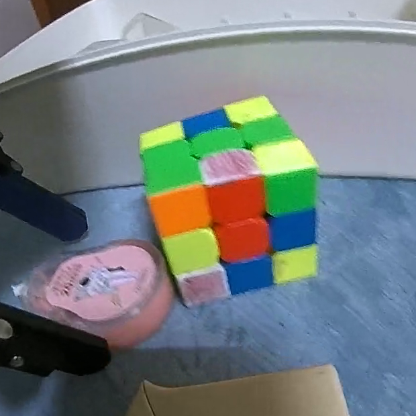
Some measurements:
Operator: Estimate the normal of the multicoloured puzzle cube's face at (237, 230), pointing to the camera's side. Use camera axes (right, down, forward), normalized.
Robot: x=0.14, y=0.57, z=-0.81
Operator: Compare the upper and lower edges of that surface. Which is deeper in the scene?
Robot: Lower
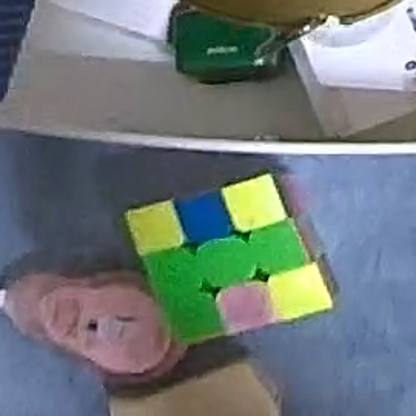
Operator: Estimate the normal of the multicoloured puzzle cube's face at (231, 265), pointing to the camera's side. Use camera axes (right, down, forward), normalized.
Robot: x=-0.21, y=0.02, z=-0.98
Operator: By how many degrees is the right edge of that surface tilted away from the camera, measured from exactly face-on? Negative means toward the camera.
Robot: -11
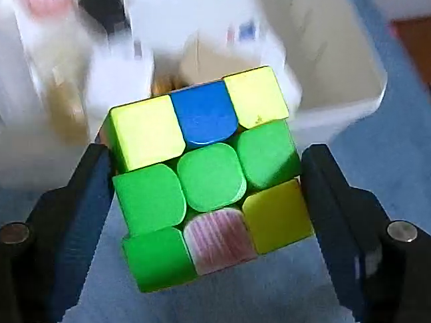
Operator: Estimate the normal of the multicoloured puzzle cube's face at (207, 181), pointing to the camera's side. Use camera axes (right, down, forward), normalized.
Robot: x=0.17, y=-0.08, z=-0.98
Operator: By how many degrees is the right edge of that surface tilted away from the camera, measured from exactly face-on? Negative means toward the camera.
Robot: 9
